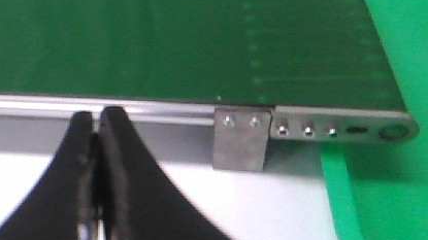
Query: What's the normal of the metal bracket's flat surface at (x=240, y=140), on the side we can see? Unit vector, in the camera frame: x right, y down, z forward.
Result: [0.00, 0.80, -0.60]
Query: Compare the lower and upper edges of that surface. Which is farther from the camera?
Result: The lower edge
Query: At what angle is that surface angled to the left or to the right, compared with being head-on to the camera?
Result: 3 degrees to the right
